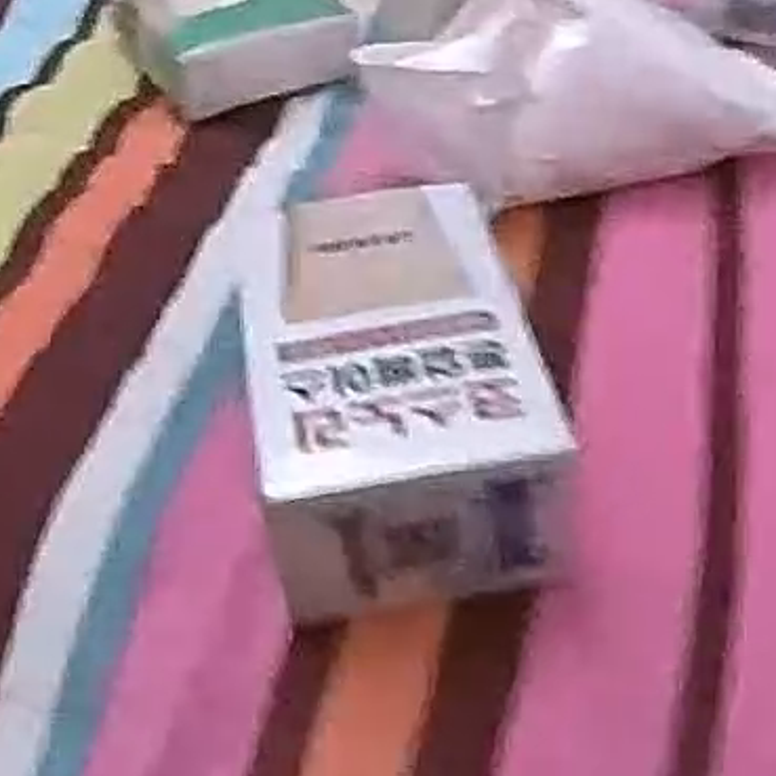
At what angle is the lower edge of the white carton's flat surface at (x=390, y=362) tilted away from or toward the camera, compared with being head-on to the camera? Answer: 49 degrees toward
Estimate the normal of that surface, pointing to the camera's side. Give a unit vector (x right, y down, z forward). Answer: (-0.09, -0.74, -0.66)
